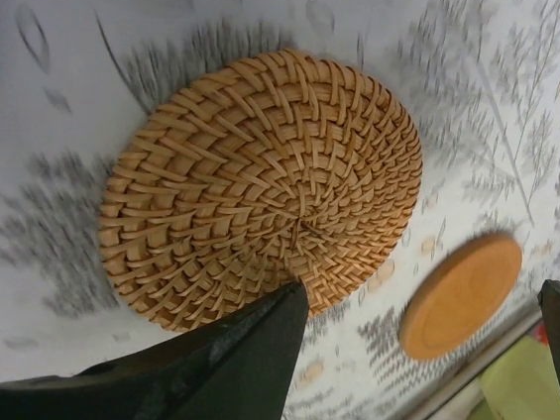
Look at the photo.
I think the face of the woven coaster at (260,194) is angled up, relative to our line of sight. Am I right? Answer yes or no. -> no
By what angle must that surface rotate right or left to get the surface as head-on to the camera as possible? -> turn it 24 degrees left
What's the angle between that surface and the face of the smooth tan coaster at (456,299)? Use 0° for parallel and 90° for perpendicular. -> 3 degrees
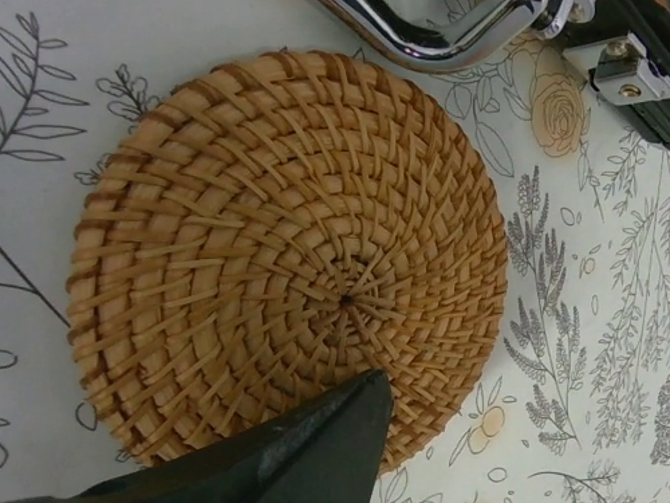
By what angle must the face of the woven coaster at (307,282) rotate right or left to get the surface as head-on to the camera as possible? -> turn it 25 degrees left
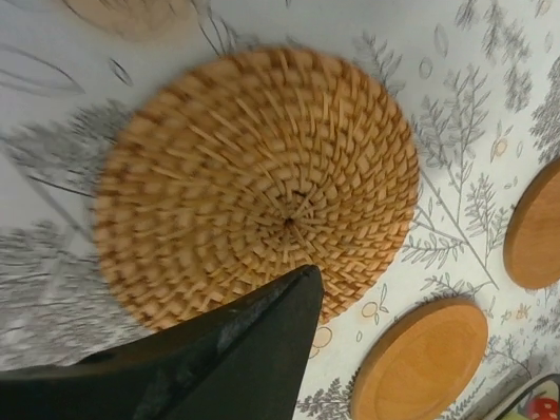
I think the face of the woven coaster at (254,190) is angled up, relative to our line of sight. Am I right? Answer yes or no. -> no
